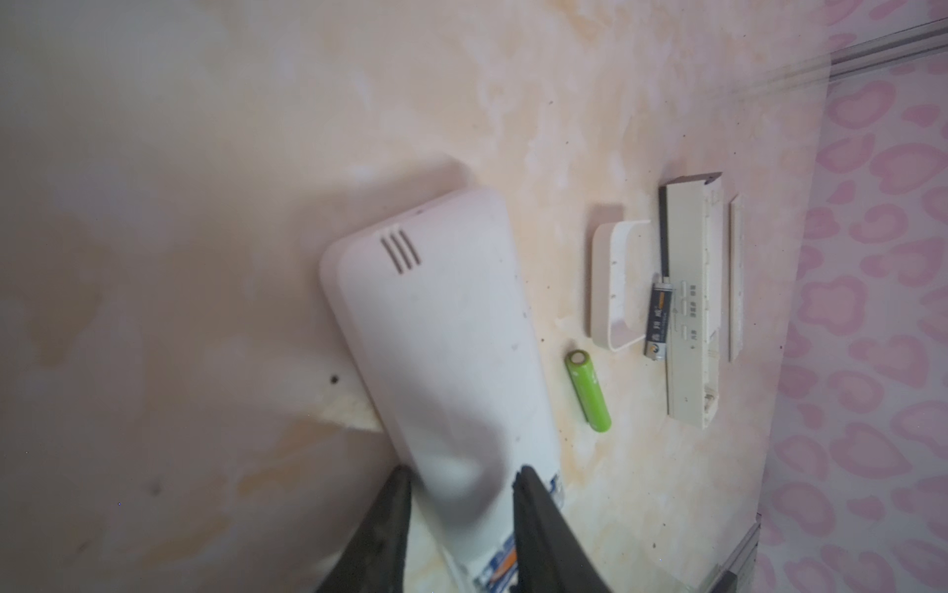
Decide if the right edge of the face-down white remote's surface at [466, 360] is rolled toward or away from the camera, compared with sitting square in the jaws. Away.
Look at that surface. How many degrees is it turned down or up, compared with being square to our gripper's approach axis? Up by 18°.
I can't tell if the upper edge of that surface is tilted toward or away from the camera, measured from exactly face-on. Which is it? Toward.
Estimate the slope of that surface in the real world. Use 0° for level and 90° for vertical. 4°.
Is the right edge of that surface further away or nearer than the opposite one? Further away.
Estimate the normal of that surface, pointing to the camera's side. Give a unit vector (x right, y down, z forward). [0.60, 0.12, -0.79]
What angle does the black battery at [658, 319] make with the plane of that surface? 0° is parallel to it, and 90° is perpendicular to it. 2°.
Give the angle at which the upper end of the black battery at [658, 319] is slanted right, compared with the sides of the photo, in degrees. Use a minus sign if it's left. 6
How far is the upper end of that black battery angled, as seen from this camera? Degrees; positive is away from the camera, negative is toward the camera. -3
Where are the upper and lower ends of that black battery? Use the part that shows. [663, 278] and [653, 360]
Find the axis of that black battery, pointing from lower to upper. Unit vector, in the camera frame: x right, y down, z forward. [0.09, -0.99, -0.05]
